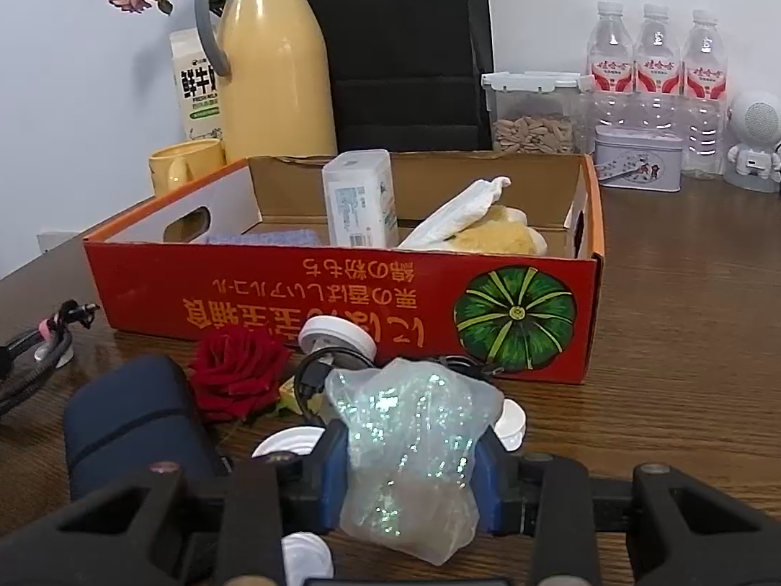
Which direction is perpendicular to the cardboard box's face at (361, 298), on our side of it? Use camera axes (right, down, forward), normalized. [-0.30, 0.49, -0.82]
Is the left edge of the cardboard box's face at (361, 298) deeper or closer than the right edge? Deeper
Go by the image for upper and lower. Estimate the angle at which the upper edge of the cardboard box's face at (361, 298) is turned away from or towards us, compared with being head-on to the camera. Towards us by 32 degrees
